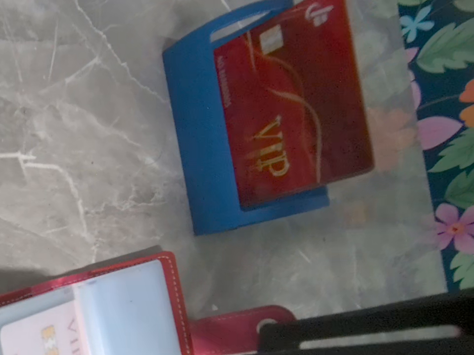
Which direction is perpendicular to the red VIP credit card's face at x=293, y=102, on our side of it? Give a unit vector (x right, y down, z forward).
(-0.02, -0.11, -0.99)
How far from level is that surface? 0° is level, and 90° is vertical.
65 deg.
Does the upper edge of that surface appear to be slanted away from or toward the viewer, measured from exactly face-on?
Away.
